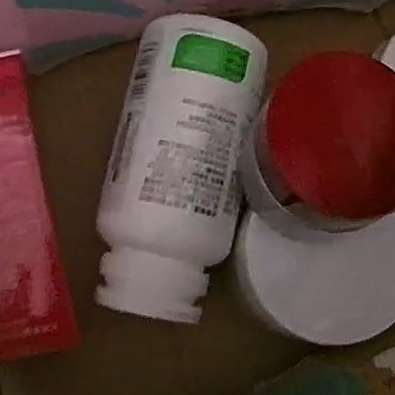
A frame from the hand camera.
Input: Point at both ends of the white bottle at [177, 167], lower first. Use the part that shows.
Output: [145, 318] and [208, 16]
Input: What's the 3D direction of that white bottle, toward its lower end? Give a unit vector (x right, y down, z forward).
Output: x=-0.20, y=0.98, z=-0.05
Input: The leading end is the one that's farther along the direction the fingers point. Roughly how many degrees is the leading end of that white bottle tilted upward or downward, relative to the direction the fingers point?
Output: up by 63°
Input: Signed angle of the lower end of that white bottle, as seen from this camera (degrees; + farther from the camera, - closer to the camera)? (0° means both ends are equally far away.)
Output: -6
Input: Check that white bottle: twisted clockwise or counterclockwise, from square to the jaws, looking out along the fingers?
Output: CW
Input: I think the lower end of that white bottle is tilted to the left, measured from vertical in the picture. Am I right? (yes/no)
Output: yes
